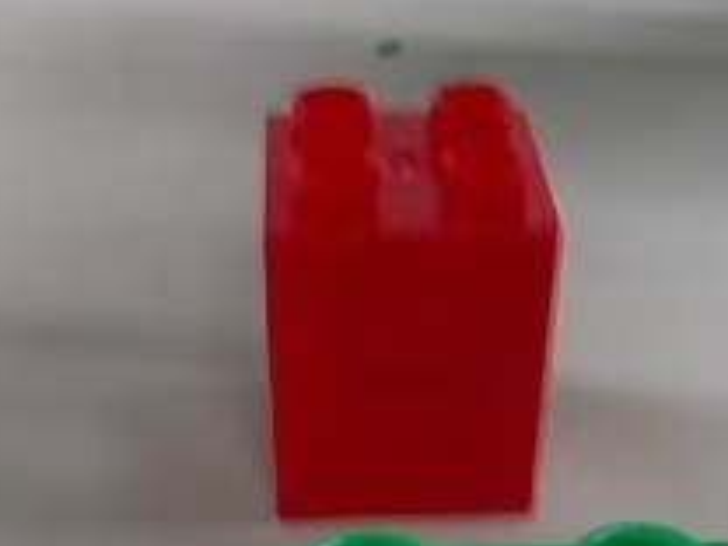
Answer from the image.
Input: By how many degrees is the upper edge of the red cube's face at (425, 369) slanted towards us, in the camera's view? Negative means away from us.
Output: 27
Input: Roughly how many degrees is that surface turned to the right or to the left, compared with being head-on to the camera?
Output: Right by 5°
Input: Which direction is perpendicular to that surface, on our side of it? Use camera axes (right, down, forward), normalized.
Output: x=0.05, y=0.40, z=-0.92
